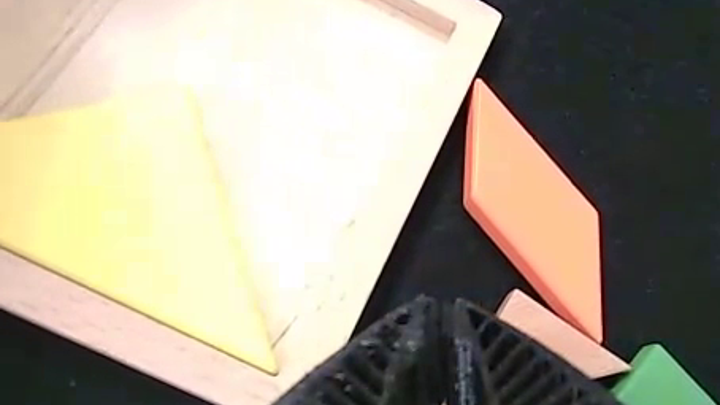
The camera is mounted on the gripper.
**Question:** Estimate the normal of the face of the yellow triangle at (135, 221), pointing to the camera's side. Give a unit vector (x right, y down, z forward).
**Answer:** (0.11, -0.34, -0.93)

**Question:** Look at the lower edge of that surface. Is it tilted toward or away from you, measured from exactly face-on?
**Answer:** toward

